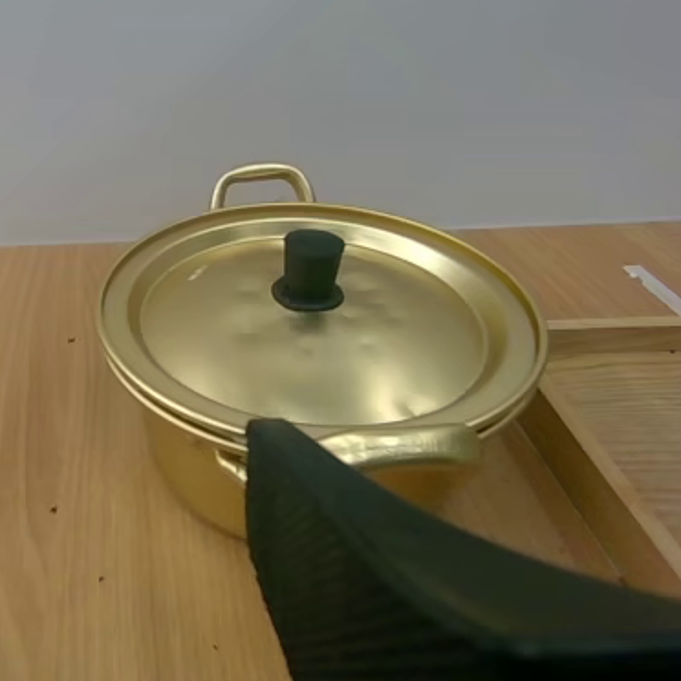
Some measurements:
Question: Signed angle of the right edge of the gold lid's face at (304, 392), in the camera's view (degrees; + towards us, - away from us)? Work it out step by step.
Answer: Normal (right, down, forward): [0.09, -0.81, -0.58]
Result: -6

